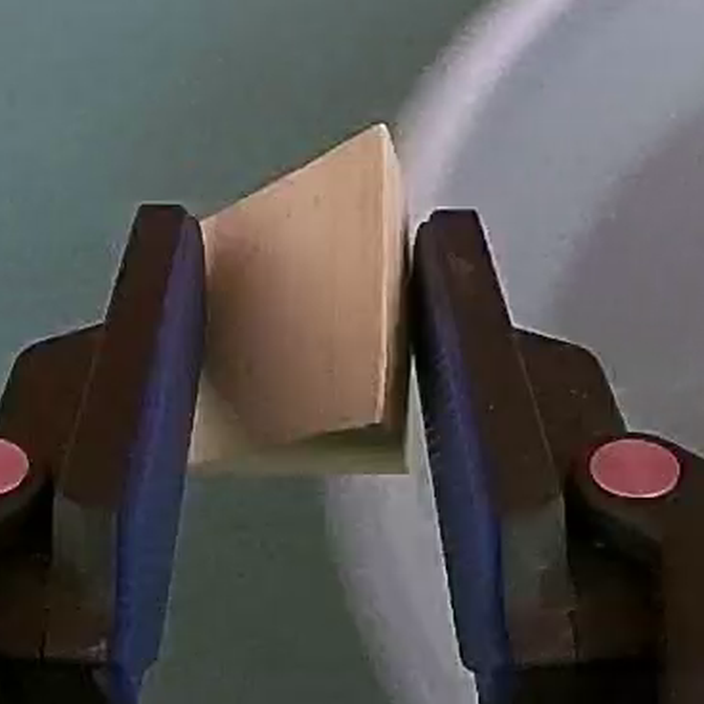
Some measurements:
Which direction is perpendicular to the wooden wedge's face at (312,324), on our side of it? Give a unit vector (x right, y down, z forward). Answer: x=-0.67, y=-0.27, z=-0.69
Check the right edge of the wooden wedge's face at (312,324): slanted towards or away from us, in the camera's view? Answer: Towards.
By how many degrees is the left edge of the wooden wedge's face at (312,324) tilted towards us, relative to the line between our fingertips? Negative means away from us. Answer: -45
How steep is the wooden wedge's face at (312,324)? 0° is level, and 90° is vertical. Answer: 37°.
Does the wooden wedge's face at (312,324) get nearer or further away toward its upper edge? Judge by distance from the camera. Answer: Further away.
